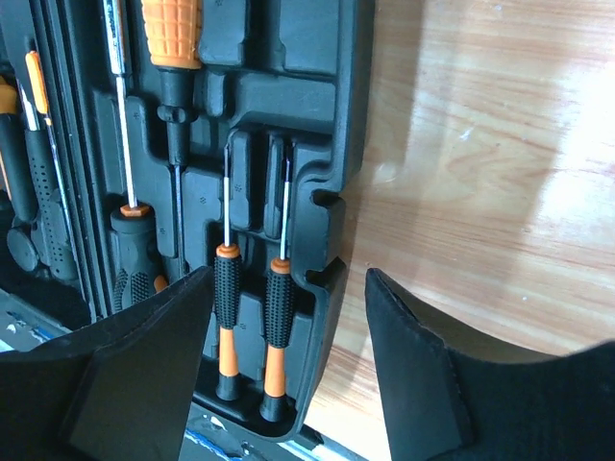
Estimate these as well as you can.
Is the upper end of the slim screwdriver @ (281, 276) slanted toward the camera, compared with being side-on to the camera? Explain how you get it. Ends: upper (289, 144); lower (271, 421)
Axis, lower to upper (right, down, forward): [0.08, -0.92, -0.39]
Result: Yes.
